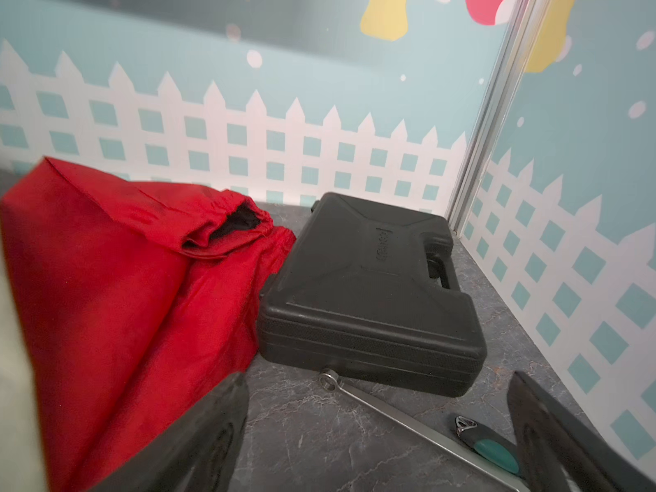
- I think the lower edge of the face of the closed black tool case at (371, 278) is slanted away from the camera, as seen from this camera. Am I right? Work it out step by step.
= Normal (right, down, forward): (0.11, -0.82, -0.56)
Result: Nope.
